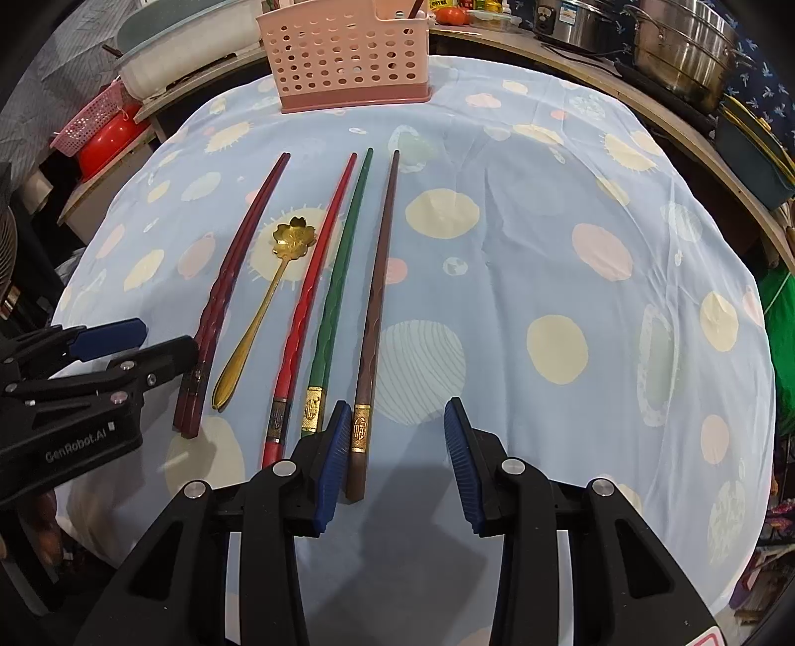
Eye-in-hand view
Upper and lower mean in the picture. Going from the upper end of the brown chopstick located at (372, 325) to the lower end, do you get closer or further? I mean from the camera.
closer

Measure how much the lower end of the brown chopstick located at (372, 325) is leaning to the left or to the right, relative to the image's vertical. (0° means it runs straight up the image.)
left by 7°

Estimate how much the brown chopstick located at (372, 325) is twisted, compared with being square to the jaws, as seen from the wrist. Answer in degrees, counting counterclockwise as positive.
-5

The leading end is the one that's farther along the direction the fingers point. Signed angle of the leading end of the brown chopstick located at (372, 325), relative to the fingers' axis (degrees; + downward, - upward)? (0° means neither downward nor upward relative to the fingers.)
-47

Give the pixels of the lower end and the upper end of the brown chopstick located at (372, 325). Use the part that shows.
(354, 501) and (397, 150)

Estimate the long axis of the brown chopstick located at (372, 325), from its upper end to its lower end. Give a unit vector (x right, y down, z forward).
x=-0.07, y=0.86, z=-0.50

